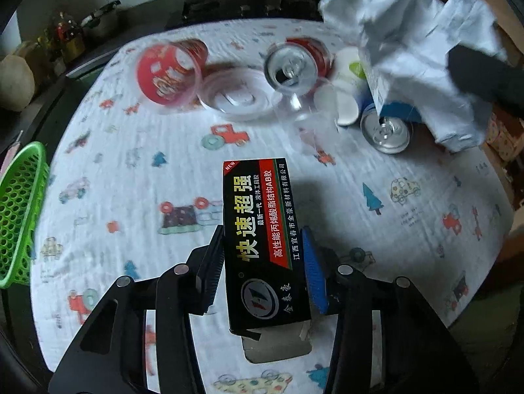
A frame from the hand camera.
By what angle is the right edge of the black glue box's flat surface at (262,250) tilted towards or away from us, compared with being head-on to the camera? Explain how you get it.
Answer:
Normal (right, down, forward): [0.04, -0.44, -0.90]
Result: 2° away.
